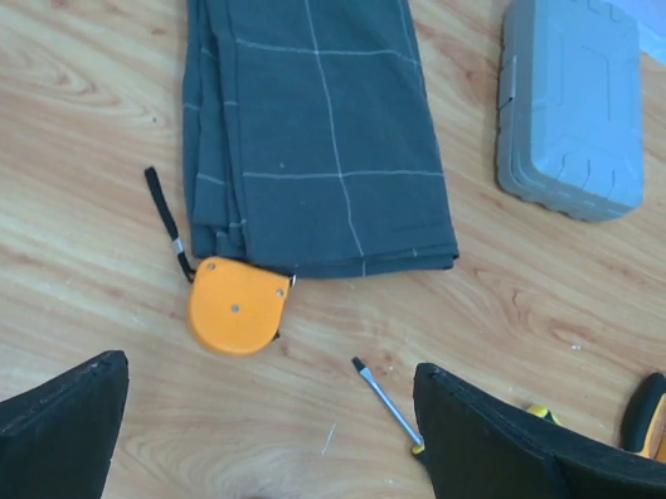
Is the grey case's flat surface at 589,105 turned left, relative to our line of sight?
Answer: No
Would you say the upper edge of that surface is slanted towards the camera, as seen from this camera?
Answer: No
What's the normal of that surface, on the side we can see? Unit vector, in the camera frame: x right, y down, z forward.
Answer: x=0.39, y=-0.30, z=-0.87
